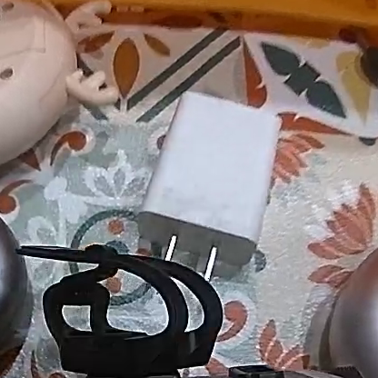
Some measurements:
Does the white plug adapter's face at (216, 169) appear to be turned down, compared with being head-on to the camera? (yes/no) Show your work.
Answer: Normal (right, down, forward): [0.08, -0.45, -0.89]
Result: No
